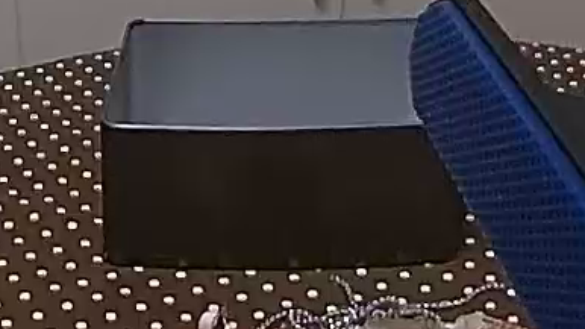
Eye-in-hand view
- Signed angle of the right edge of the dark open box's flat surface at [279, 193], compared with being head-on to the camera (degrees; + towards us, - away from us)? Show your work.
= Normal (right, down, forward): (0.05, 0.57, -0.82)
Result: -3
